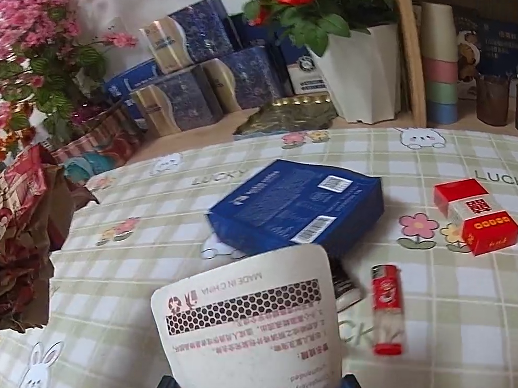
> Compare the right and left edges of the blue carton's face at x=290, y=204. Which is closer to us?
right
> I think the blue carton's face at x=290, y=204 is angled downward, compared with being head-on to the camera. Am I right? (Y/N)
N
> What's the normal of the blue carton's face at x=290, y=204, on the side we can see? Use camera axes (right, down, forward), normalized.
[-0.34, -0.81, -0.48]
